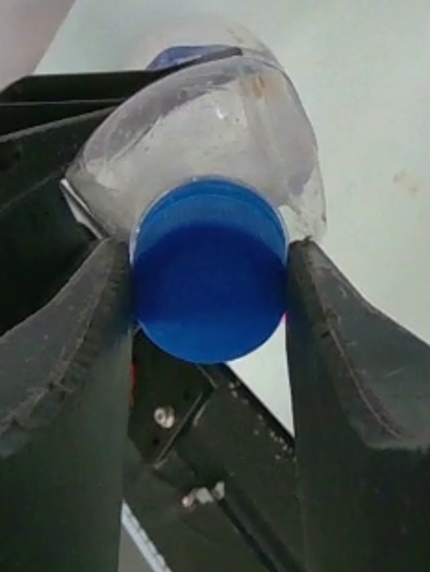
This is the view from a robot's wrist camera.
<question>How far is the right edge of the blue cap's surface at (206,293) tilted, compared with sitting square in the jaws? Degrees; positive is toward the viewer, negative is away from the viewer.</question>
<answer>2</answer>
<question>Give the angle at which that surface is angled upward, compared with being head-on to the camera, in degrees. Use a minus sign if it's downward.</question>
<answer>-24</answer>
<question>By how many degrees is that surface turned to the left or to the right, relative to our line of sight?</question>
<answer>3 degrees to the left</answer>
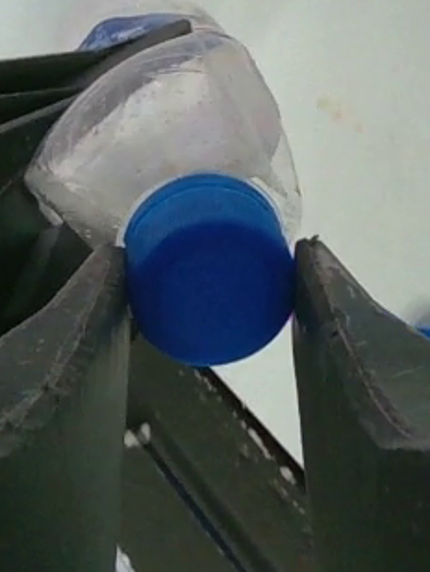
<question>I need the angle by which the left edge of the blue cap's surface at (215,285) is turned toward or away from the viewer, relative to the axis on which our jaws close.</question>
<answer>6 degrees toward the viewer</answer>
